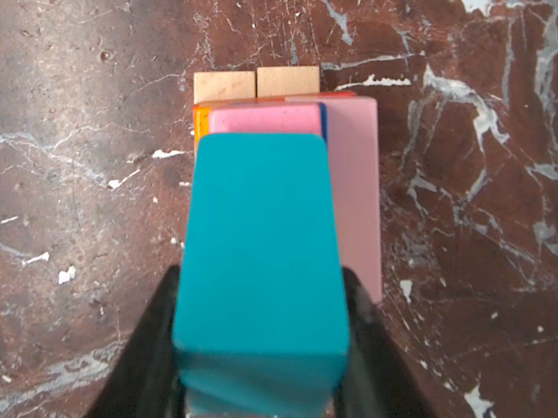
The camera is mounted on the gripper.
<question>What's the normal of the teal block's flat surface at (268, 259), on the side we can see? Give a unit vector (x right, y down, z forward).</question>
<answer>(0.05, -0.52, -0.85)</answer>
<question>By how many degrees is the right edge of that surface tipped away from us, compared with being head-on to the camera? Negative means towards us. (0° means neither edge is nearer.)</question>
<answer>2</answer>
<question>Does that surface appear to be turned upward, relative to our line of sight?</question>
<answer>yes</answer>
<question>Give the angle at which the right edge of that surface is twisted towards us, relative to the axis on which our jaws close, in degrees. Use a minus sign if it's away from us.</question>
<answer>0</answer>
